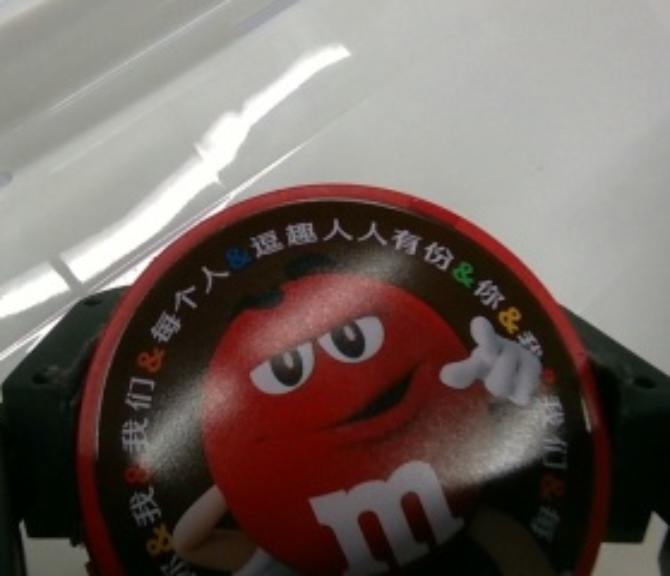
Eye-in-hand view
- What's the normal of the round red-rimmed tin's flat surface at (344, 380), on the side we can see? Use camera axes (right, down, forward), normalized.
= x=0.16, y=-0.16, z=-0.97
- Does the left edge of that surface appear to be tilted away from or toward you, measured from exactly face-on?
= Toward me.
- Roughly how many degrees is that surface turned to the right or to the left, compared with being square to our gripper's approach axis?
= To the right by 2°.
